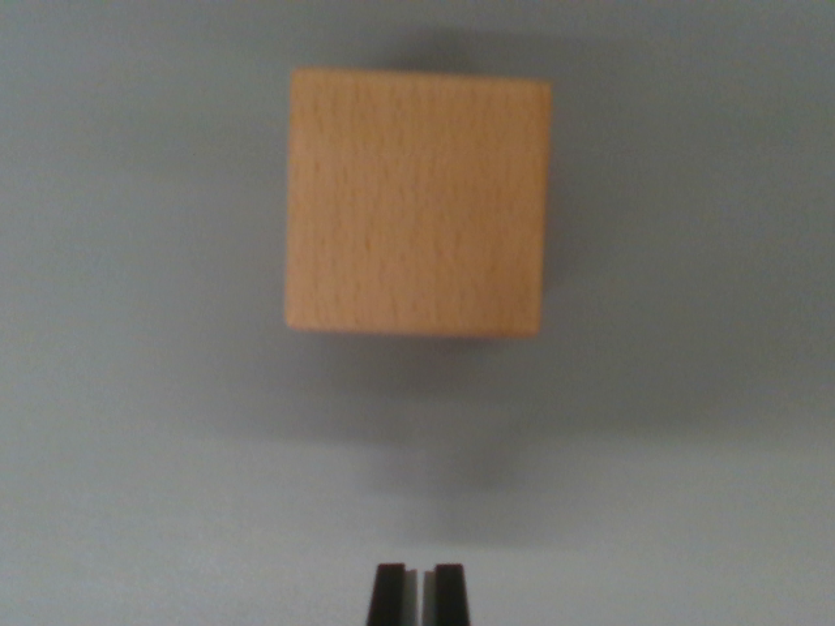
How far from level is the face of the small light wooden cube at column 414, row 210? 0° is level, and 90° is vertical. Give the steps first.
Normal (right, down, forward): [0.03, 0.06, -1.00]
Up: [0.06, 0.06, -1.00]
Result: 1 degree

